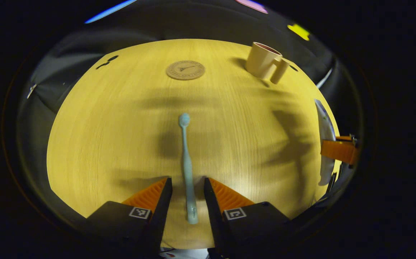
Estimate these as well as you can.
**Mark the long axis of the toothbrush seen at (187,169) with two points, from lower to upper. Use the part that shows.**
(193,224) and (182,113)

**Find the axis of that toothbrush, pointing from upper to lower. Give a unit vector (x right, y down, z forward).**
[0.15, 0.90, -0.40]

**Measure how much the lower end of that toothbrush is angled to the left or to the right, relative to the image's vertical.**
6° to the right

